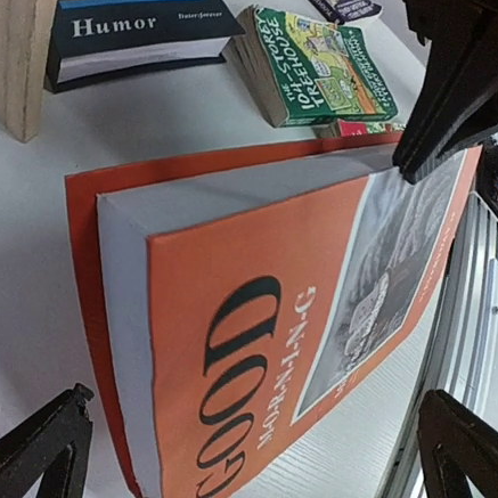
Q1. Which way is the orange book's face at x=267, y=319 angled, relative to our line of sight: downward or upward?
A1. down

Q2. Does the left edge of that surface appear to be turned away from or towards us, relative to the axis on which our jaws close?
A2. towards

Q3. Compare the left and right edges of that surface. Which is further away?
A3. right

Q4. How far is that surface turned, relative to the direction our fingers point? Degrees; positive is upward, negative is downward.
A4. -7

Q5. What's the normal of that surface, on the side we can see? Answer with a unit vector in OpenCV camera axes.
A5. [0.68, 0.43, -0.59]

